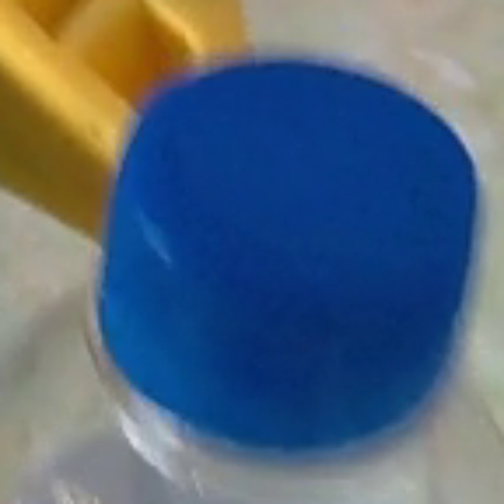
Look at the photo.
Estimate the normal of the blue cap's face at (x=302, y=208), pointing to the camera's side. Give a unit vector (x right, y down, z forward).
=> [0.11, -0.66, -0.75]
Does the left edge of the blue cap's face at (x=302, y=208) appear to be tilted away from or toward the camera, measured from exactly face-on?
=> Toward.
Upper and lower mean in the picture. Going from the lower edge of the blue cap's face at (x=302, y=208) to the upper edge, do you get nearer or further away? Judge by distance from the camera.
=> Further away.
